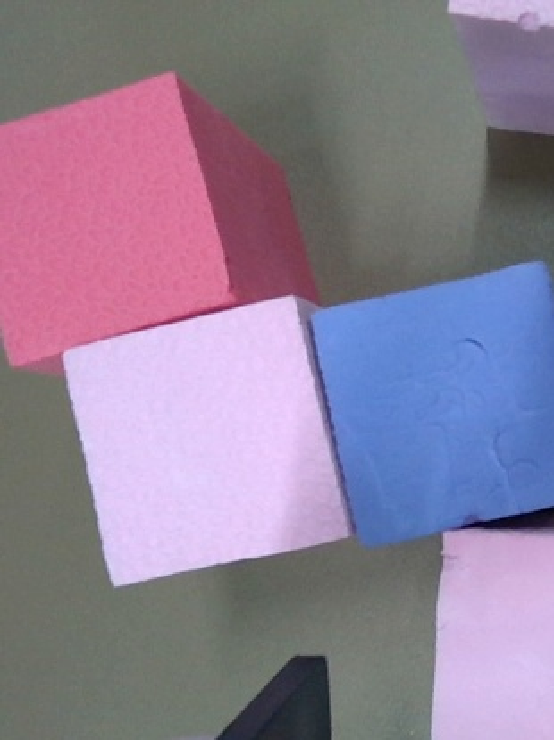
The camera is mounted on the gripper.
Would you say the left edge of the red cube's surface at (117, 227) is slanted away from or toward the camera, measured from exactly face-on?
away
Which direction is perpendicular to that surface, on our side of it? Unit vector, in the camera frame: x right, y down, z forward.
(-0.43, -0.06, -0.90)
